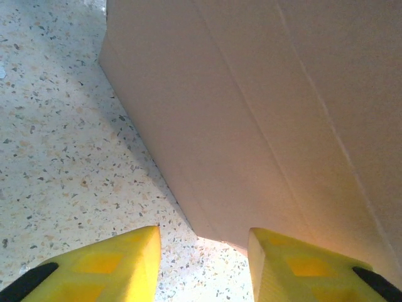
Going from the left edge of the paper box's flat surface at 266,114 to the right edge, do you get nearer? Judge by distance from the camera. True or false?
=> true
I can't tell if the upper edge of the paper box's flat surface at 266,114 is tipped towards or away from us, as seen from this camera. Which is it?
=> towards
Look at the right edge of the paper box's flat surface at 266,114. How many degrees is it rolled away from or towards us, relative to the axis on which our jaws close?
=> 51 degrees towards
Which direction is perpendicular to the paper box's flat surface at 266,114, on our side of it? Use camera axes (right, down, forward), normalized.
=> (-0.78, 0.44, -0.44)
